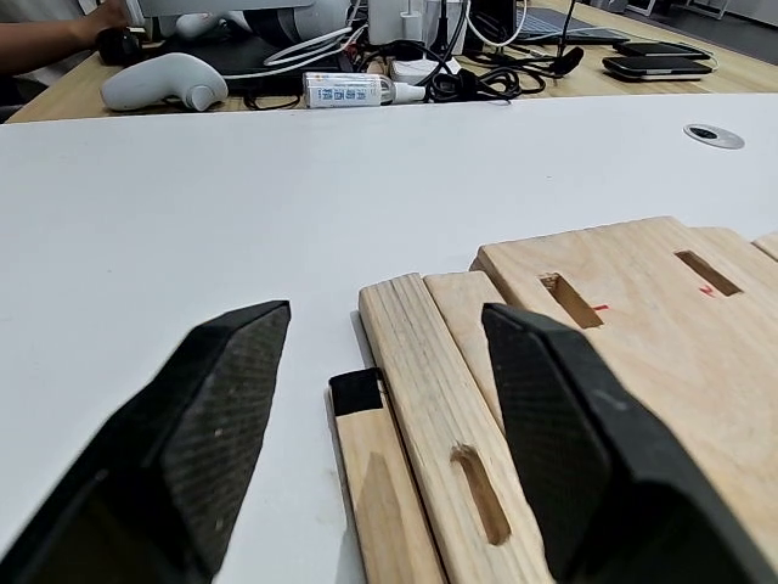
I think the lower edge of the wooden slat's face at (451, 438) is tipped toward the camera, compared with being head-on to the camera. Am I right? Yes
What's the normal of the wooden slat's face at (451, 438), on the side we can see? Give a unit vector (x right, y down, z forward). x=0.02, y=-0.71, z=-0.70
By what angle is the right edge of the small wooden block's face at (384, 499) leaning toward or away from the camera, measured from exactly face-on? Toward by 6 deg
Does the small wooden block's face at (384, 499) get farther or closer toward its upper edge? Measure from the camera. Farther
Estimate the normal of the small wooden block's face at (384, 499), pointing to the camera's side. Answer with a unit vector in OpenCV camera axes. x=-0.08, y=-0.69, z=-0.72
